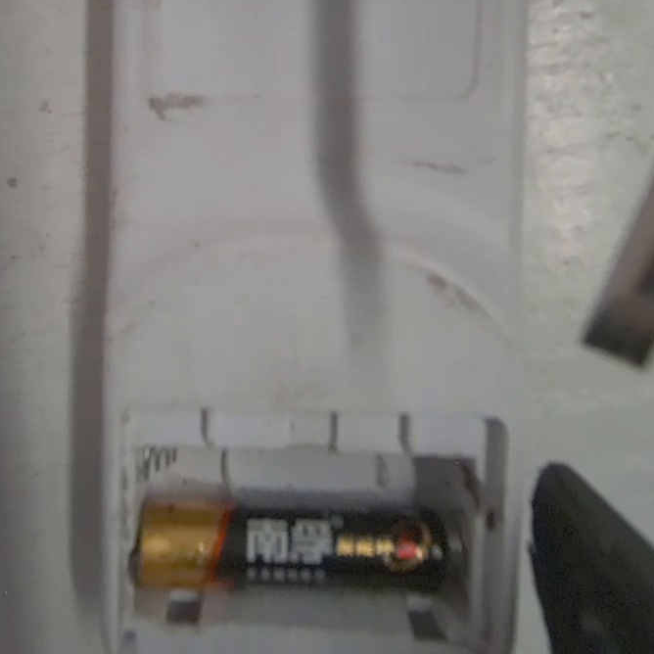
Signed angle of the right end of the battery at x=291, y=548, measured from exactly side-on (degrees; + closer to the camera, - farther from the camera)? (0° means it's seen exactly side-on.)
-4
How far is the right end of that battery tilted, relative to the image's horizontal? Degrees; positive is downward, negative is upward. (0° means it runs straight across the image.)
2
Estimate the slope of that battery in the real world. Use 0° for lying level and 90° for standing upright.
1 deg
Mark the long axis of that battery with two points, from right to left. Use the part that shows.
x=457, y=553 and x=132, y=542
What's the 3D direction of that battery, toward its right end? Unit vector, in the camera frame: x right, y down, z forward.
(0.99, 0.00, 0.12)
